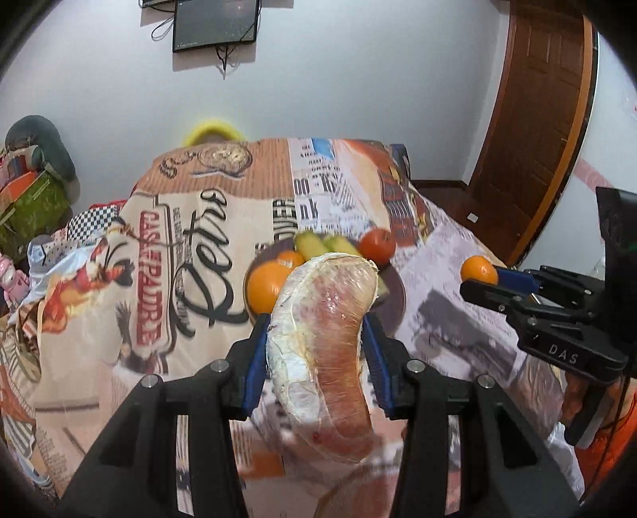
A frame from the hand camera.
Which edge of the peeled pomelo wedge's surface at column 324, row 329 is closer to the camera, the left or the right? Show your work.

Normal (right, down, forward): x=0.34, y=-0.49, z=-0.80
Result: Left

